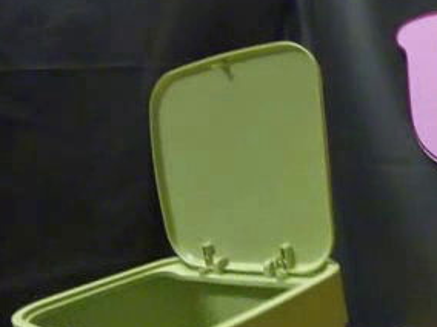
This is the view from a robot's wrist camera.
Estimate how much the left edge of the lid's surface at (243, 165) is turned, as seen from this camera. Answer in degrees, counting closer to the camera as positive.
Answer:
-40
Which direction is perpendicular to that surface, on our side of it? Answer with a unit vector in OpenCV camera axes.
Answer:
(-0.67, 0.10, -0.73)
